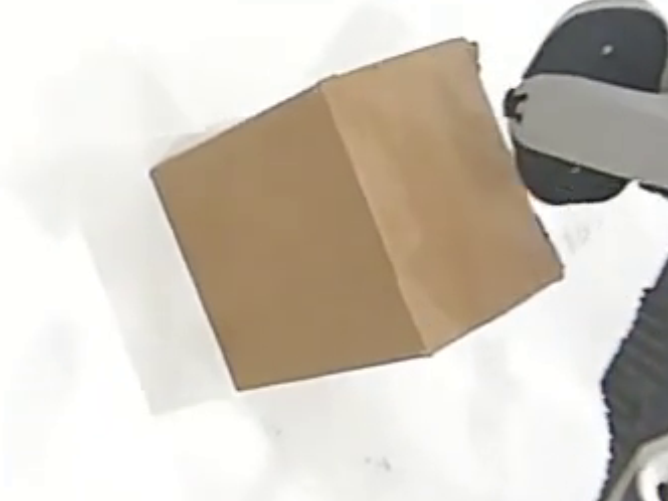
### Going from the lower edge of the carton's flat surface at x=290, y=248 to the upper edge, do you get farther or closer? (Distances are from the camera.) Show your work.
Normal (right, down, forward): [-0.58, 0.31, -0.76]
Result: closer

